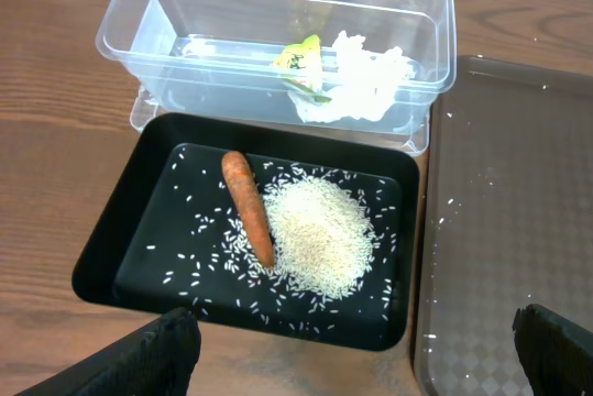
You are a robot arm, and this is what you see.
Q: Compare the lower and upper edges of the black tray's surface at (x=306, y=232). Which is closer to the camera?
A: lower
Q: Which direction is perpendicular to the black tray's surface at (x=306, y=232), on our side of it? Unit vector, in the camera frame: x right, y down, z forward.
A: x=-0.07, y=-0.42, z=-0.91
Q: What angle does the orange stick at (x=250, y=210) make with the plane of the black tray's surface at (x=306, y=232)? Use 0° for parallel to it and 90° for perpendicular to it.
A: 6 degrees
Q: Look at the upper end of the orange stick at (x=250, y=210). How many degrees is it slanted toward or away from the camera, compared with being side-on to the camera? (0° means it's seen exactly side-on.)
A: 20 degrees away
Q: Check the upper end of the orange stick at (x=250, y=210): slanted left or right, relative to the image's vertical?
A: left
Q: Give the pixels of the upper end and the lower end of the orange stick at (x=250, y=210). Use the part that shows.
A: (x=231, y=151) and (x=269, y=267)
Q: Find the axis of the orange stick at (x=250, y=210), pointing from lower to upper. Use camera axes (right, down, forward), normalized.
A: x=-0.32, y=-0.89, z=0.32
